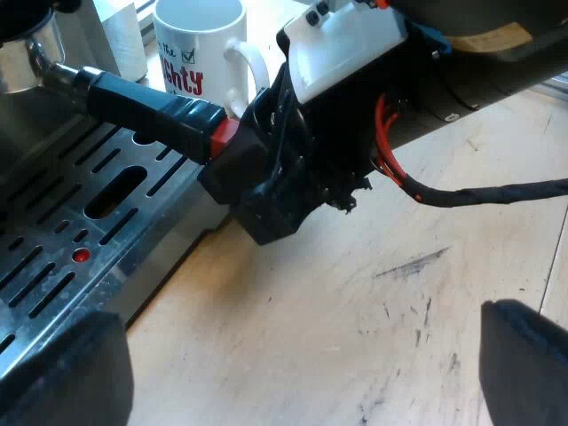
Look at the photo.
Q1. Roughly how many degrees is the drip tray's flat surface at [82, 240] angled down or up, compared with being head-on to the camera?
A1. 40 degrees up

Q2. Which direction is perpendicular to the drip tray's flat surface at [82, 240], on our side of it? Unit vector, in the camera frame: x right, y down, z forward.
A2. (0.03, -0.66, -0.75)

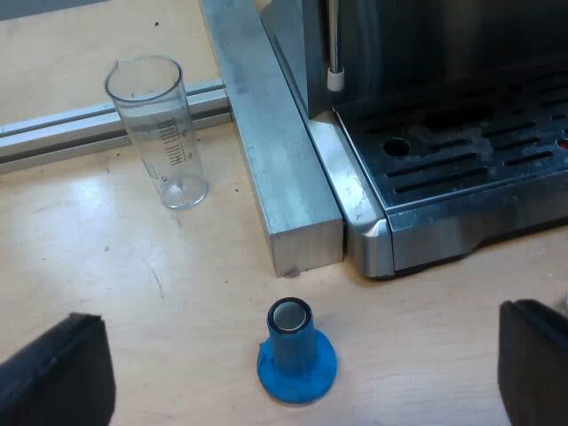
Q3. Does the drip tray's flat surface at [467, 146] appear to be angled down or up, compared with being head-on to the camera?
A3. up

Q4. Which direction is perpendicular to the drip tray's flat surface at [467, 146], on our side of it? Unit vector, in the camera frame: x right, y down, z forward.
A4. (-0.07, -0.64, -0.76)

